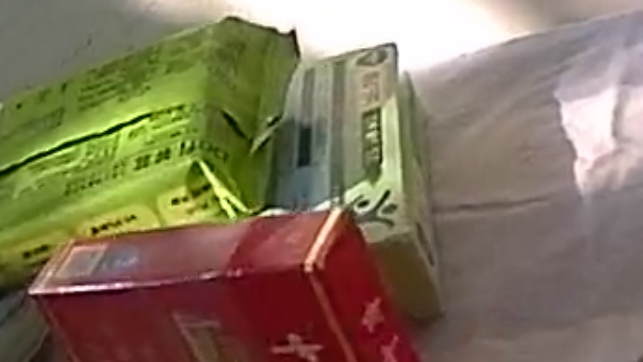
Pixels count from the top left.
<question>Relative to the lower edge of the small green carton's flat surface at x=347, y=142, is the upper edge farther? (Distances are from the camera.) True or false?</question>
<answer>true</answer>
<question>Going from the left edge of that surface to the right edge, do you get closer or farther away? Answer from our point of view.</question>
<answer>closer</answer>
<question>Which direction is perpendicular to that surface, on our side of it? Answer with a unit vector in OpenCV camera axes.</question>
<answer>[-0.33, -0.83, -0.45]</answer>
